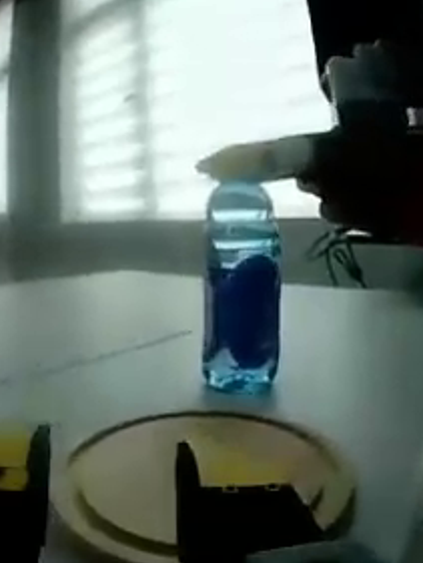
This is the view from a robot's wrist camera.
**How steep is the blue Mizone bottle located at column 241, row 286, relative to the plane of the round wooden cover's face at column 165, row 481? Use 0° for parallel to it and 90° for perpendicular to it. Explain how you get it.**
Ends: upper column 240, row 181; lower column 239, row 392
Axis, lower to upper (right, down, forward): [0.00, -1.00, -0.02]
Other normal: [0.00, -0.99, -0.14]
Result: 83°

